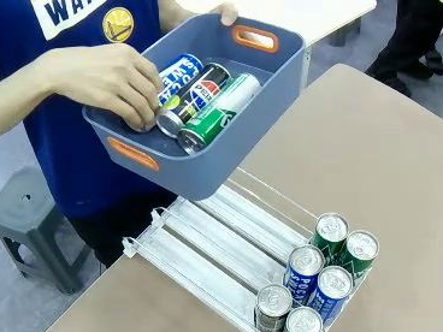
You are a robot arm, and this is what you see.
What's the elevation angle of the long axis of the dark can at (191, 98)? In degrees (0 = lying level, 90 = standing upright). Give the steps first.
Ends: upper (223, 67); lower (161, 130)
Axis, lower to upper (right, down, forward): [0.56, -0.68, 0.47]
Up: [-0.03, -0.63, -0.78]
Result: 3 degrees

